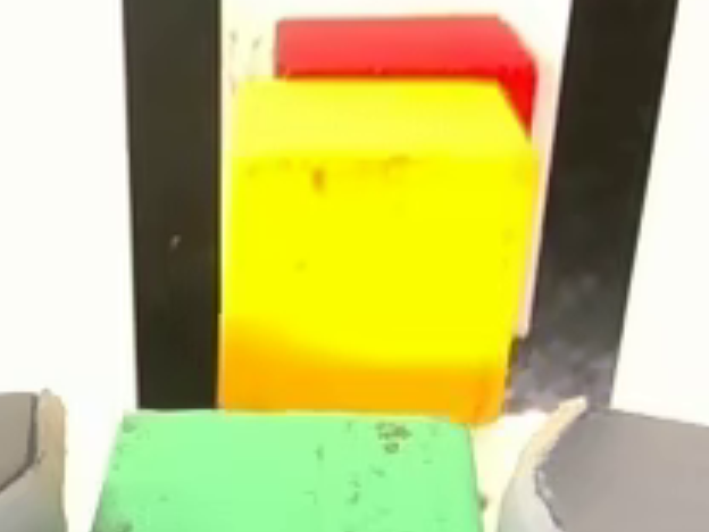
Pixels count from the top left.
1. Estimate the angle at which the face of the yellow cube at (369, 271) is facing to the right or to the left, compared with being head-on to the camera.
Right by 2 deg.
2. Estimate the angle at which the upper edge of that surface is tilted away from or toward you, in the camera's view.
Toward by 21 deg.
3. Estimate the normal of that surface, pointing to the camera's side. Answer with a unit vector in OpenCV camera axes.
[0.03, 0.35, -0.94]
